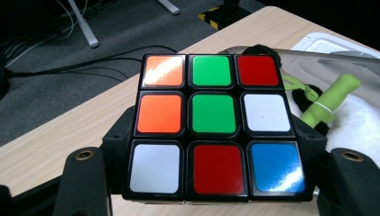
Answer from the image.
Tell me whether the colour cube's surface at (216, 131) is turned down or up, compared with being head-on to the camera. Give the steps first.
Normal (right, down, forward): [-0.01, -0.47, -0.88]
Result: up
